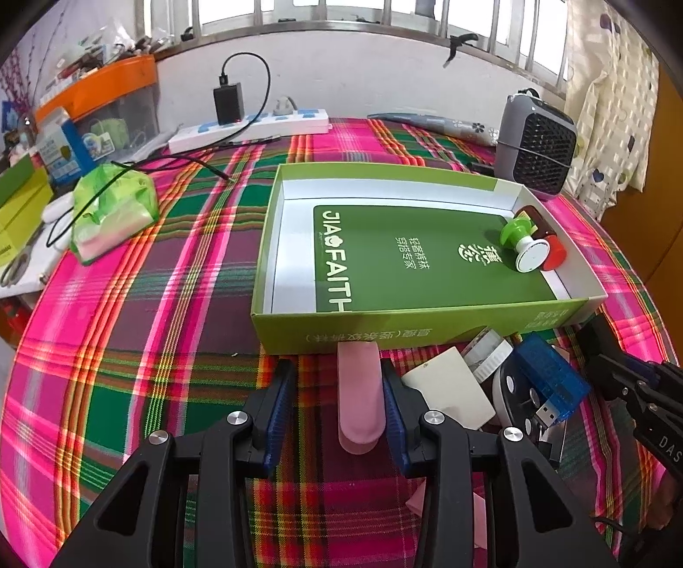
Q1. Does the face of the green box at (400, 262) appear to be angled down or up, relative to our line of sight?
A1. up

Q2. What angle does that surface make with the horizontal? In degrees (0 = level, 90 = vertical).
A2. 1°

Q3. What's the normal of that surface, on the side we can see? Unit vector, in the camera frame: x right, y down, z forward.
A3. (0.05, -0.65, -0.76)

